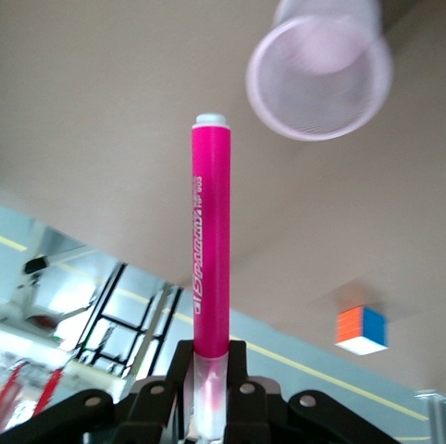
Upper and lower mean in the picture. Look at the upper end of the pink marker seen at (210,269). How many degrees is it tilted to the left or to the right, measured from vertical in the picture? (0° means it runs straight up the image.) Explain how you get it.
Ends: upper (212,114); lower (209,439)
Result: Right by 1°
